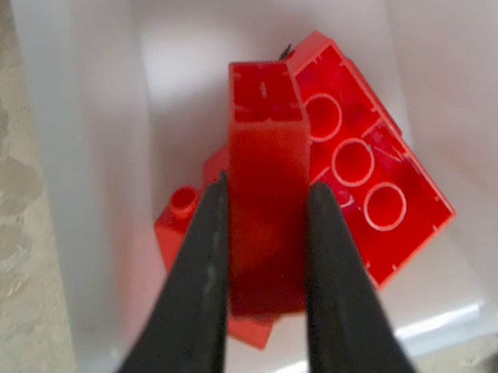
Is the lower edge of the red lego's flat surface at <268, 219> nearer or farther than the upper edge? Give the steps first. Normal (right, down, forward): x=0.00, y=0.40, z=-0.92
Result: Farther
